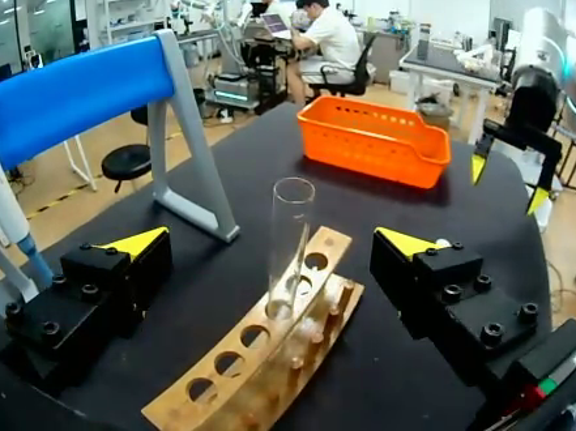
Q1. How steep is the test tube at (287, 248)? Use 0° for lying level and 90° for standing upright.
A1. 88°.

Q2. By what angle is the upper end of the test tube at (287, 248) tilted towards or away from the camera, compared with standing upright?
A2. Away by 1°.

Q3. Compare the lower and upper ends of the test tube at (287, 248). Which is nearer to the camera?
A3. Upper.

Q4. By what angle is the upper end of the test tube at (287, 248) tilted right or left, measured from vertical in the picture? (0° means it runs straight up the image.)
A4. Right by 6°.

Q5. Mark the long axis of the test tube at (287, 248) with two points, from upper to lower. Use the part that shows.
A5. (293, 177) and (279, 318)

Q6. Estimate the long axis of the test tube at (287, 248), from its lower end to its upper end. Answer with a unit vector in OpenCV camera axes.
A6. [0.06, -0.73, -0.69]

